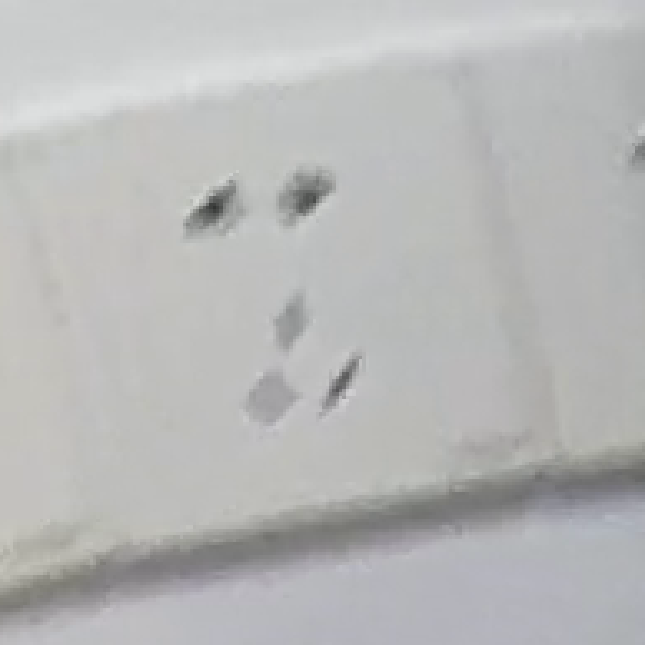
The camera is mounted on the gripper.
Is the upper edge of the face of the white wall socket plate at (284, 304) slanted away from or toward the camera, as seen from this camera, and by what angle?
toward by 4 deg
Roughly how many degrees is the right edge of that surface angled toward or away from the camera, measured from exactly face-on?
away by 11 deg
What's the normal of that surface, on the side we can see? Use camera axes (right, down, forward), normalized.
[0.20, 0.08, -0.98]
